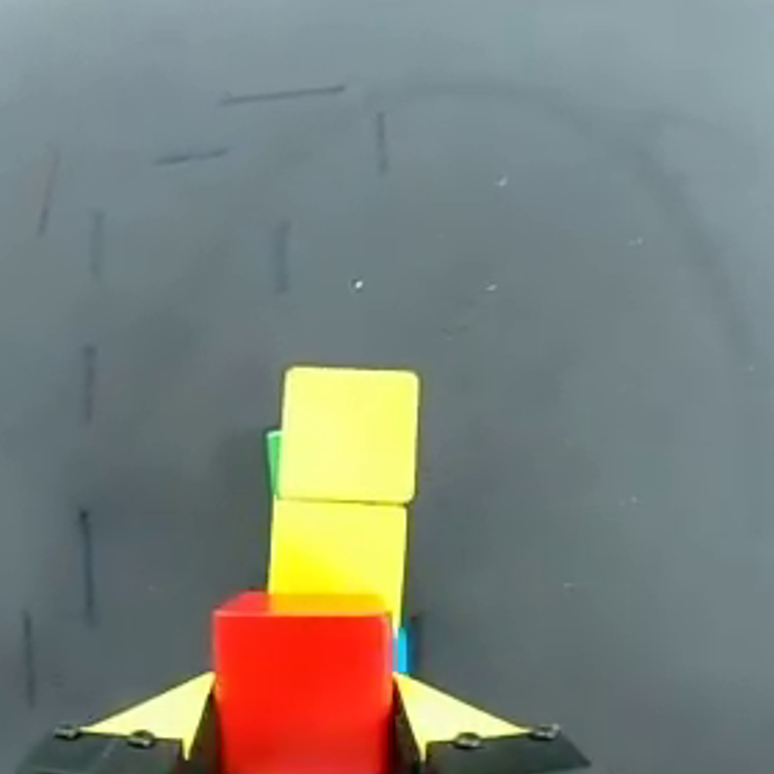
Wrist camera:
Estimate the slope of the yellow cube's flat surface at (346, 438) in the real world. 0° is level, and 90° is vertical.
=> 2 deg
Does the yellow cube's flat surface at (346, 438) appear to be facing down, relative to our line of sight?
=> no
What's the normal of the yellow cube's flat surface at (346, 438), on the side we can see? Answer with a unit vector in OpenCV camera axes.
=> (0.06, -0.26, -0.96)
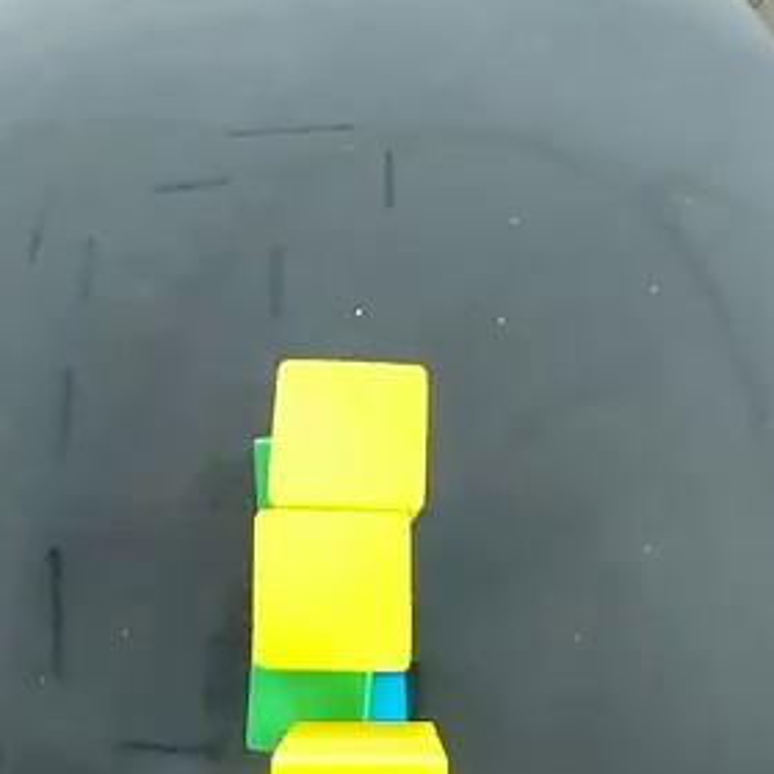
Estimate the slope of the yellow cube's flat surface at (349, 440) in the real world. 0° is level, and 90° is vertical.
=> 2 deg
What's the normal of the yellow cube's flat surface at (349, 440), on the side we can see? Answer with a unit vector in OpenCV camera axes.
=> (0.08, -0.39, -0.92)
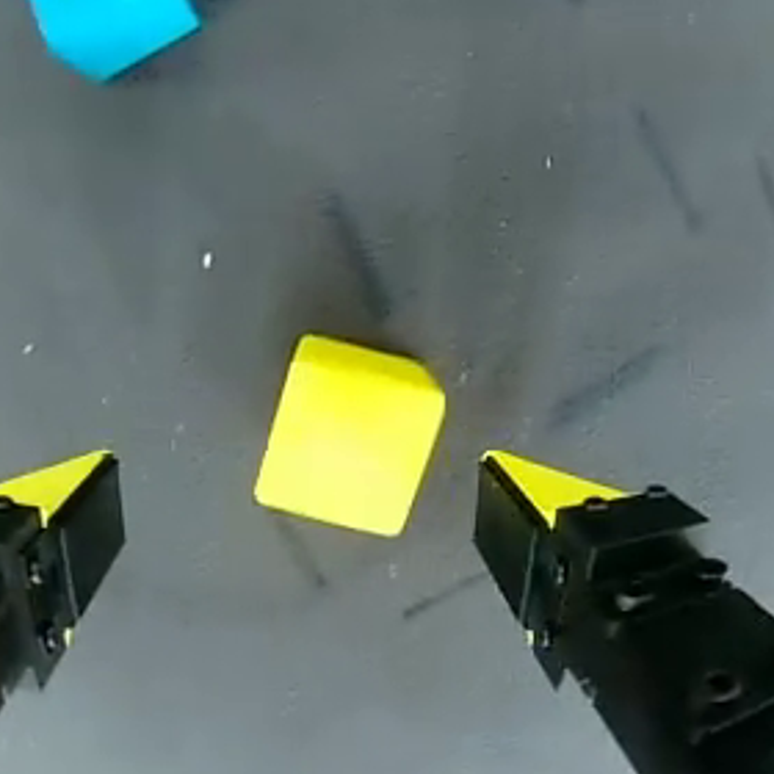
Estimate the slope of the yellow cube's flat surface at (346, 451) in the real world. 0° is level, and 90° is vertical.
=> 2 deg
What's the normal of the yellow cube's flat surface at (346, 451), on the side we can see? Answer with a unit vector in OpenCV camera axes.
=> (0.08, 0.26, -0.96)
